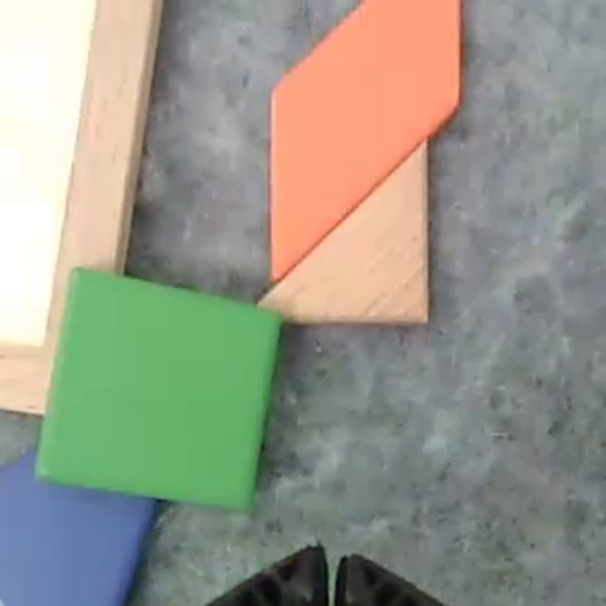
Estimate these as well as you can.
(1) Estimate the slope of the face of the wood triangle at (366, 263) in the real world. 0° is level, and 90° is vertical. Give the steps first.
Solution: Normal (right, down, forward): (0.05, -0.17, -0.98)
Up: (0.06, -0.12, -0.99)
Result: 3°.
